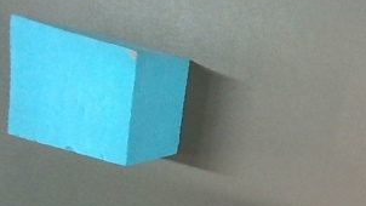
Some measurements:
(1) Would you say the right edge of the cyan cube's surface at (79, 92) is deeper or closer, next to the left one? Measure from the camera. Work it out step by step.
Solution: Normal (right, down, forward): [-0.41, 0.02, -0.91]
Result: Closer.
